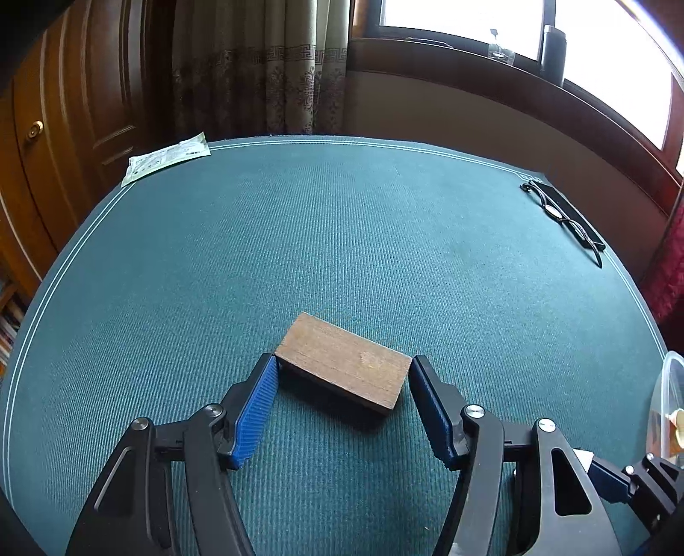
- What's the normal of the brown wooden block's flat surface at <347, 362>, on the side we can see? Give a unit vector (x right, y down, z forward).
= x=0.01, y=-0.68, z=-0.73
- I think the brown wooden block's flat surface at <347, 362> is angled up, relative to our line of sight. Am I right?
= Yes
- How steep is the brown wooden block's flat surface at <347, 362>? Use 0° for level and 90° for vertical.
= 3°
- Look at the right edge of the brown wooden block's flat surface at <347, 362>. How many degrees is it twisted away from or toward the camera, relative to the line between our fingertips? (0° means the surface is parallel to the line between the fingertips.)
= 0°
